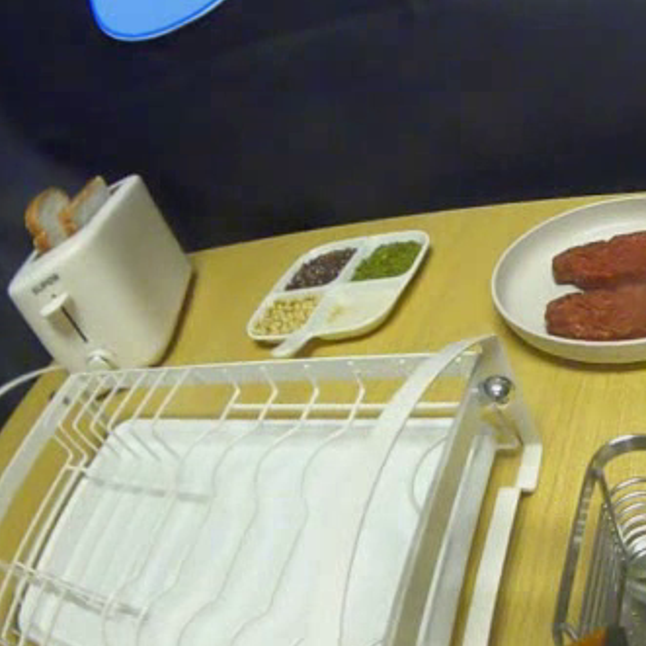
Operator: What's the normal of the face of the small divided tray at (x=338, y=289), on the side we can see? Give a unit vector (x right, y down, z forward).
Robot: x=-0.44, y=-0.75, z=-0.49
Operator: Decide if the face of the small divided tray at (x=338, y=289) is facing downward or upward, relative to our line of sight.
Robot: Upward
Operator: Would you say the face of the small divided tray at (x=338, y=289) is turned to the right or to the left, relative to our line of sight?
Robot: To the left
